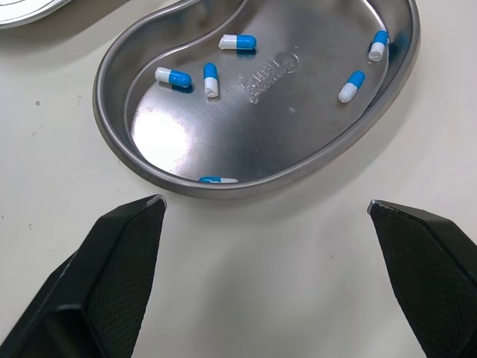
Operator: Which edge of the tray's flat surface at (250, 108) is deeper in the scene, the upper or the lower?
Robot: the upper edge
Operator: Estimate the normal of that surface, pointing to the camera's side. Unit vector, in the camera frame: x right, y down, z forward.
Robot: (-0.02, -0.33, -0.94)
